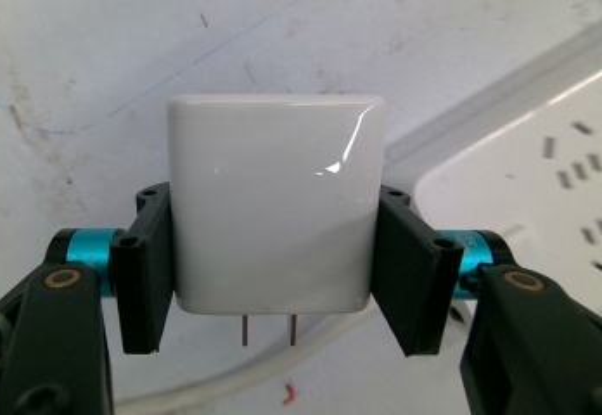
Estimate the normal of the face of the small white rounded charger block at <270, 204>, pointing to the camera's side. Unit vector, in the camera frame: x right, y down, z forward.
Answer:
(0.15, 0.23, -0.96)
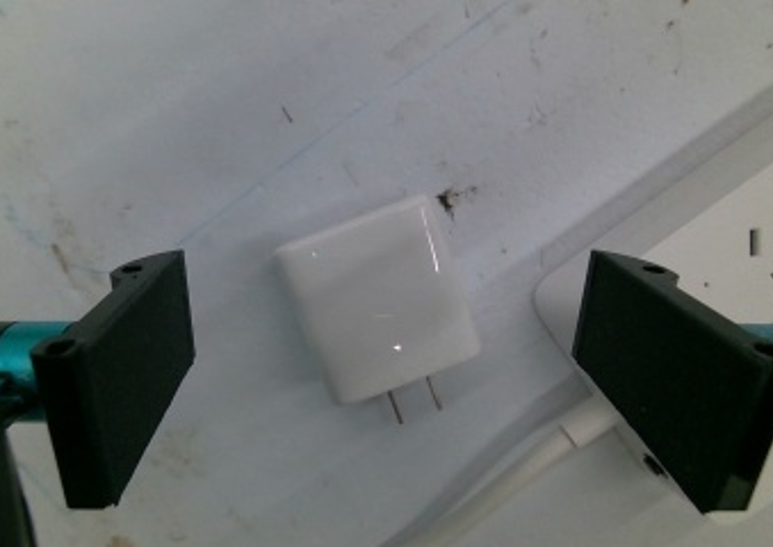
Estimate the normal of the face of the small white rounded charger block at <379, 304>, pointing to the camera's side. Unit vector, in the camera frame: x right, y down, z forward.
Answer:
(0.13, 0.07, -0.99)
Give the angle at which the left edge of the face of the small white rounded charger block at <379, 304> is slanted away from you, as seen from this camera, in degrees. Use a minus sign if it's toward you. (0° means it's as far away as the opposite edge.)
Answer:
-7
